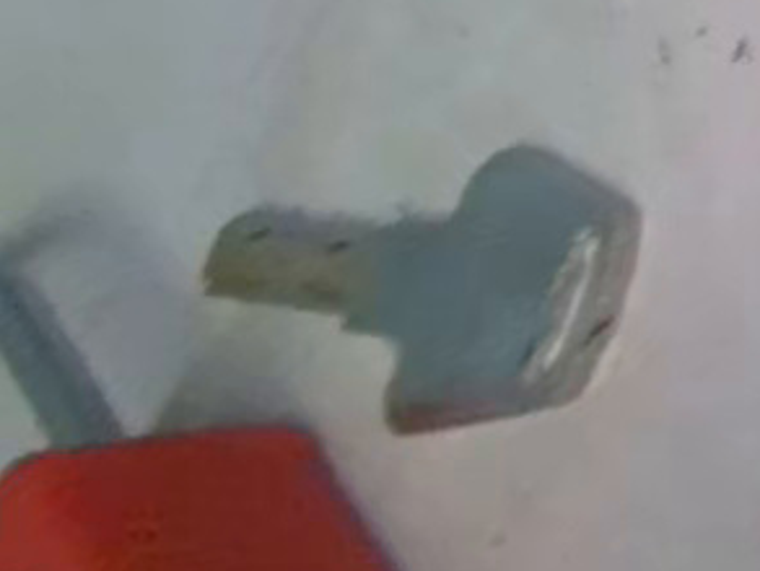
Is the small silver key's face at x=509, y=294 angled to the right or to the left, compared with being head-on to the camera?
to the left
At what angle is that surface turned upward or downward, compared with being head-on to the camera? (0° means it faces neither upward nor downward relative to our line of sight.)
upward by 9°
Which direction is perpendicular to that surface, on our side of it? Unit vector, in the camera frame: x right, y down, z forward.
x=-0.83, y=-0.11, z=-0.55
